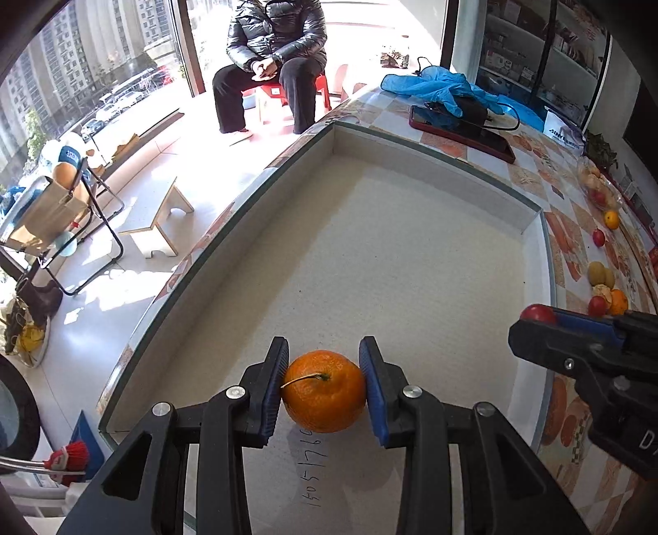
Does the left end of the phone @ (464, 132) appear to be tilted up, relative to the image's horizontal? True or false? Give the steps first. Ends: left (409, 114); right (516, 155)
Result: True
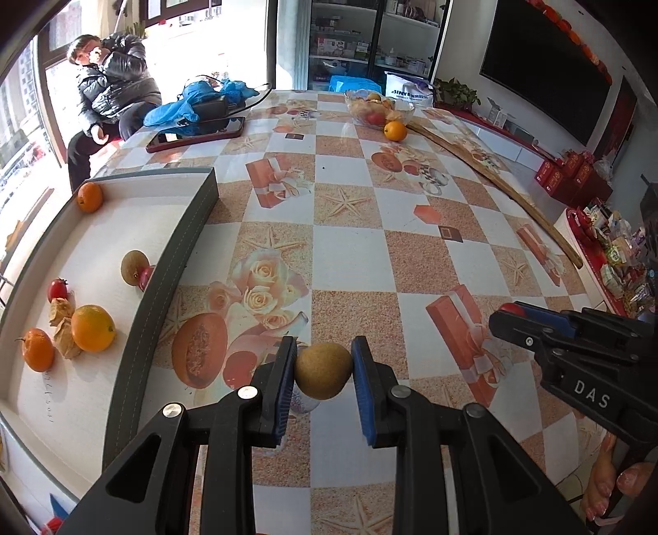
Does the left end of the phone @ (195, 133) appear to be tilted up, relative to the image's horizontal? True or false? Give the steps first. Ends: left (145, 146); right (245, 125)
Result: False
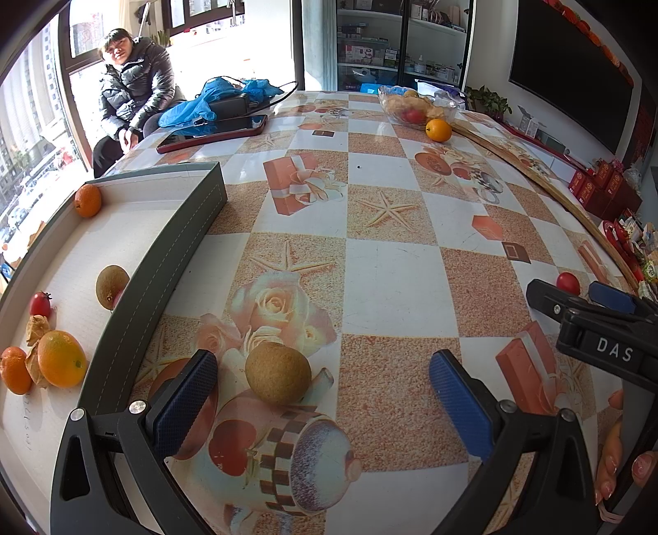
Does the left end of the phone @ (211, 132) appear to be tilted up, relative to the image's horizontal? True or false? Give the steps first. Ends: left (156, 146); right (268, 124)
Result: False
